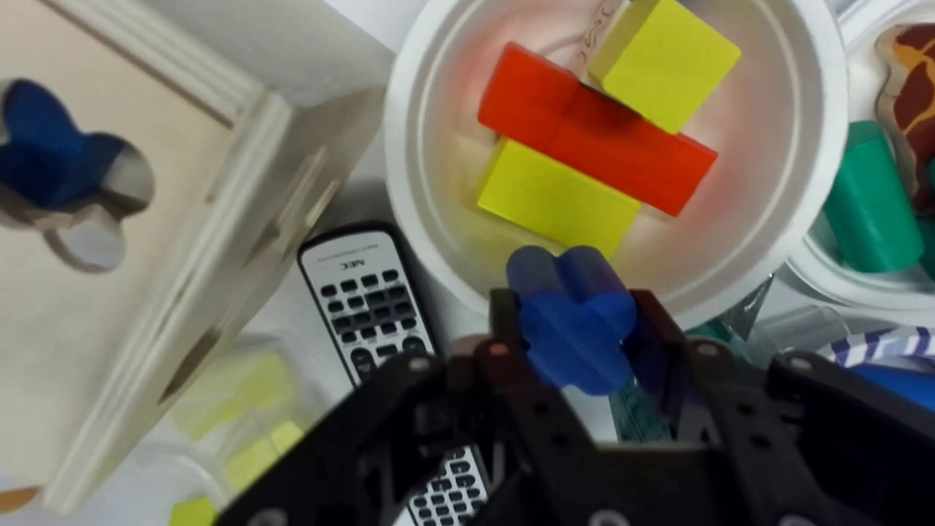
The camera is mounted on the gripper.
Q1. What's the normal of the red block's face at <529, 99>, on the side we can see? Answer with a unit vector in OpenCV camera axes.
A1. (-0.05, 0.39, -0.92)

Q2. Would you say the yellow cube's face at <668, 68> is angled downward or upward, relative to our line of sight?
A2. Downward.

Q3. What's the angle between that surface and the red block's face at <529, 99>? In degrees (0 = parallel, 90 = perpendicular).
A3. 6 degrees.

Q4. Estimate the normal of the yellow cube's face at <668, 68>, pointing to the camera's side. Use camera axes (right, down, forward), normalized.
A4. (-0.01, 0.48, -0.88)

